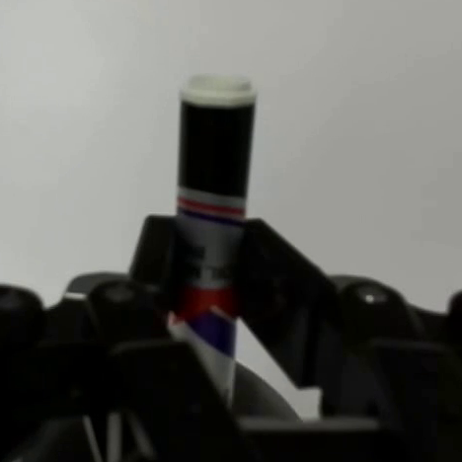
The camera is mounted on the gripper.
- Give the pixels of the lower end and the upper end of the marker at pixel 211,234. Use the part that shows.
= 200,397 and 222,75
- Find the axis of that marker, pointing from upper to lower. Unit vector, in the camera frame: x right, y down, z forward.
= (-0.08, 0.96, 0.27)
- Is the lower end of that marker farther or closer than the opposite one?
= Farther.
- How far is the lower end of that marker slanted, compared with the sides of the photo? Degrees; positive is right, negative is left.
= -4
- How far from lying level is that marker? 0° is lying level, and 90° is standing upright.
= 43°.
